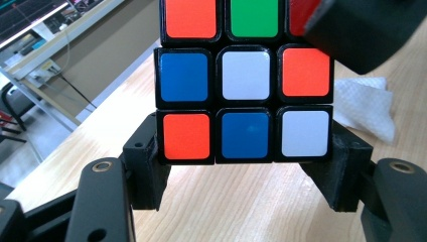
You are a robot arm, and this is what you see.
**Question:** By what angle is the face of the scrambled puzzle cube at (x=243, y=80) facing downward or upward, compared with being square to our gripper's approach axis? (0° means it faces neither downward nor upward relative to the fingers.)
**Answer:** up by 8°

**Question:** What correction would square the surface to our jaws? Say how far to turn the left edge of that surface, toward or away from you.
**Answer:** 0°

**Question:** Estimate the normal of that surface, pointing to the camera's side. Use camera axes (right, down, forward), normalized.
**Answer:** (0.00, 0.17, -0.99)

